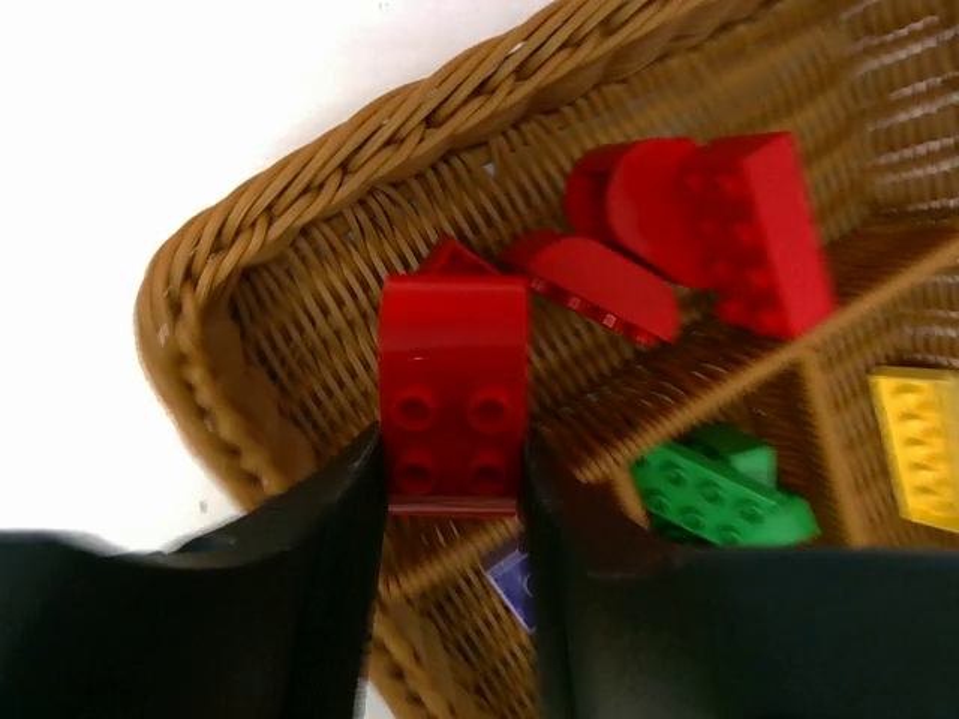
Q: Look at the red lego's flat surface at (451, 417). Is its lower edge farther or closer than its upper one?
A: Farther
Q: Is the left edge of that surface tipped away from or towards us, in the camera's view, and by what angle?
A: 3 degrees away
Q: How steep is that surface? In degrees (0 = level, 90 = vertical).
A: 14 degrees
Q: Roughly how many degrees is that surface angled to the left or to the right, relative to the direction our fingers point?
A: 0 degrees
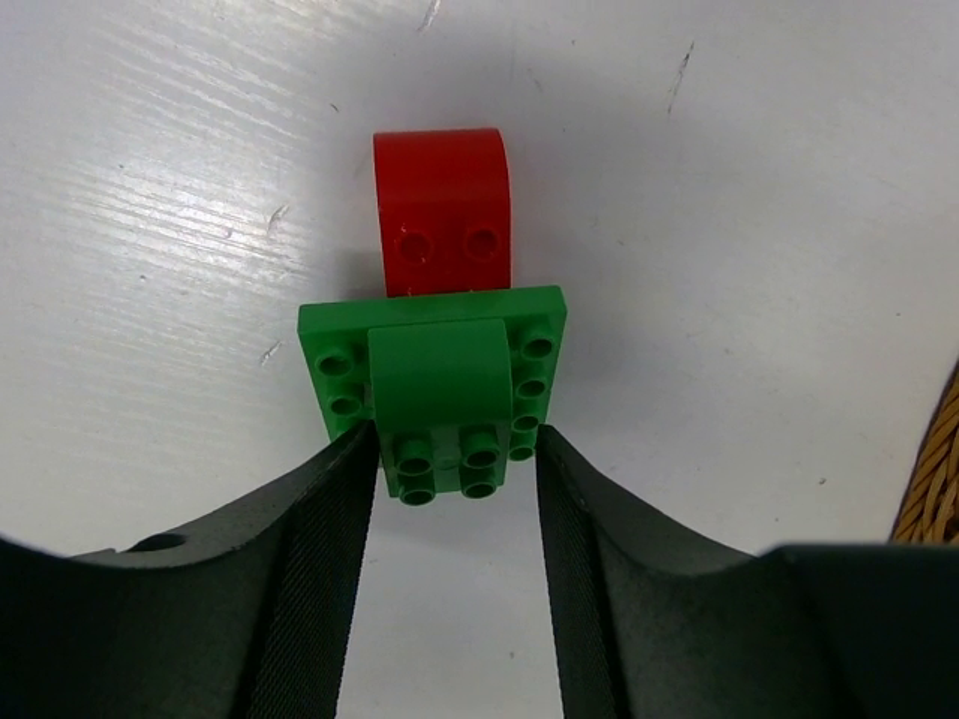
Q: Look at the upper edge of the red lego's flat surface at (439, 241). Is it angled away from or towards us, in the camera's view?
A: Towards
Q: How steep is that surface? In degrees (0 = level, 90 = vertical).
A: 5 degrees
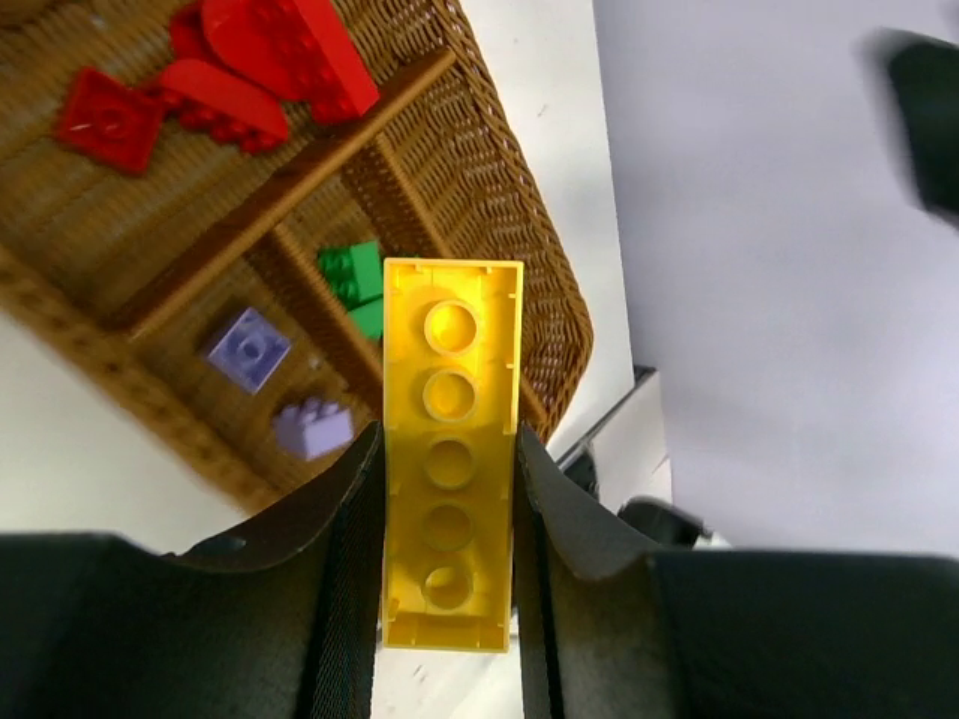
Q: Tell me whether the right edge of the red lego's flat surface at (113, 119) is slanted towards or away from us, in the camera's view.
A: Away
